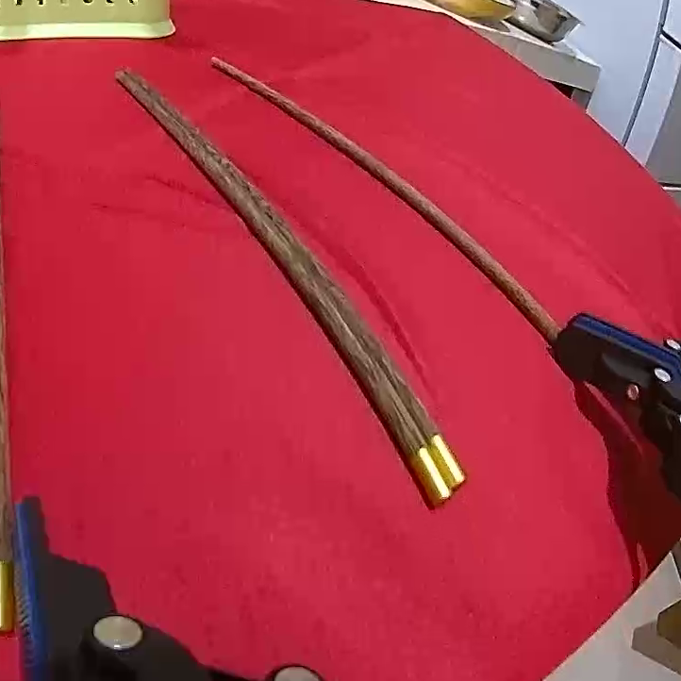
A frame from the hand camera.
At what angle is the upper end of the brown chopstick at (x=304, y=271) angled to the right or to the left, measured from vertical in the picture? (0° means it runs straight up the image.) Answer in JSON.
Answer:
{"direction": "left", "degrees": 38}
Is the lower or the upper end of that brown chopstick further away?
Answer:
upper
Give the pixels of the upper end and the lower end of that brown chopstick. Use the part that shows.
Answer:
(x=120, y=71) and (x=450, y=498)
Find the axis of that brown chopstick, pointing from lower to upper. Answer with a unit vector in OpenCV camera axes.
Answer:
[-0.53, -0.73, 0.44]
